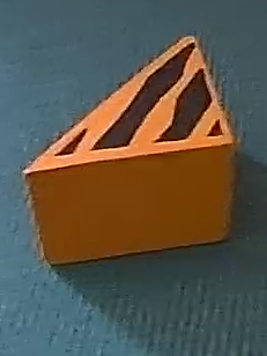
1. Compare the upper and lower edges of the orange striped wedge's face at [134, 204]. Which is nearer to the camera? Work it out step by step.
Normal (right, down, forward): x=0.17, y=0.66, z=-0.73
Result: Upper.
